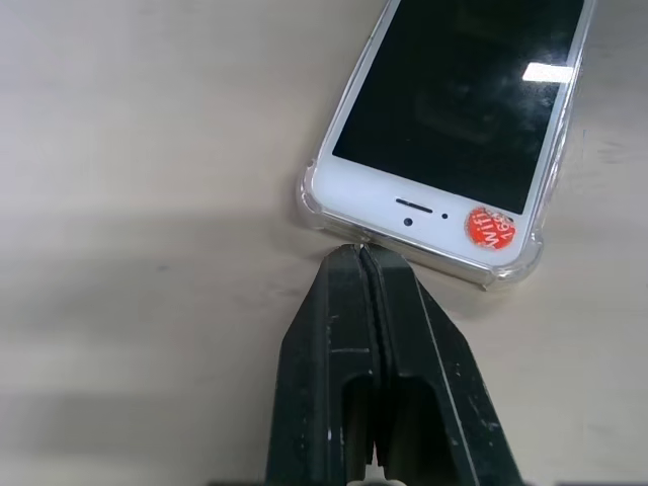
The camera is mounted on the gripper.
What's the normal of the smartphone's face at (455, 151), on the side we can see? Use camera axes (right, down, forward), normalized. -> [-0.06, -0.30, -0.95]
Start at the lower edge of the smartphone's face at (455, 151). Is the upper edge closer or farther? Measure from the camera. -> Farther.
